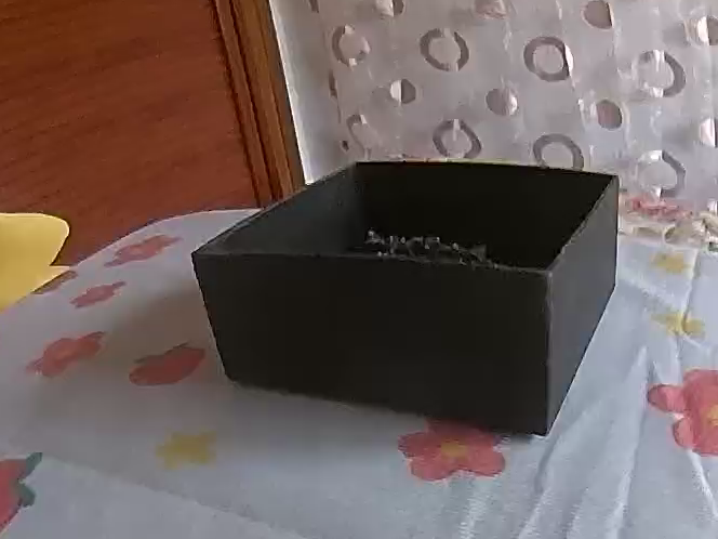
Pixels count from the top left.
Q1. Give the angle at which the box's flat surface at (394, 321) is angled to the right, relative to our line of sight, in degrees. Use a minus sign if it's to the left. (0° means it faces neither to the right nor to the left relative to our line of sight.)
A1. -29

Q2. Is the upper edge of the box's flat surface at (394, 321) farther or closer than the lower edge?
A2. closer

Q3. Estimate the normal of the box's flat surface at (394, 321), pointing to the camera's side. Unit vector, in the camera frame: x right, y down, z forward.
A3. (-0.46, 0.40, -0.79)

